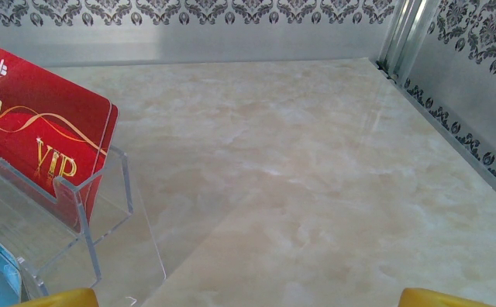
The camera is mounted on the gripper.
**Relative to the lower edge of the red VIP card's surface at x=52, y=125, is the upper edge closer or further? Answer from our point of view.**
Further

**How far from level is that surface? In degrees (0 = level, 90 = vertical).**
51 degrees

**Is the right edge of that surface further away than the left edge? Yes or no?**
No

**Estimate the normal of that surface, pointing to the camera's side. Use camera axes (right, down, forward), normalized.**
(-0.40, -0.10, -0.91)

